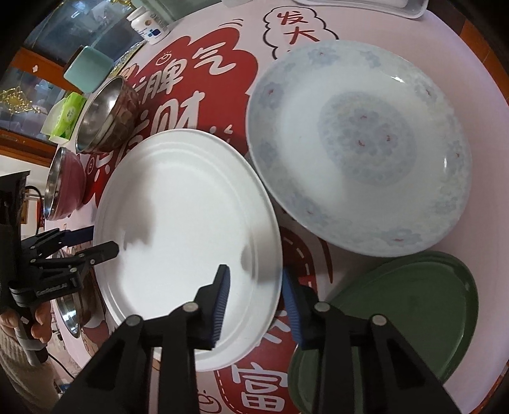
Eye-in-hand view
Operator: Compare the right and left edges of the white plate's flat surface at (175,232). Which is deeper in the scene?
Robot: the left edge
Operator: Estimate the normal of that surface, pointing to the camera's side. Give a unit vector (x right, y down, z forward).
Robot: (-0.30, -0.08, -0.95)
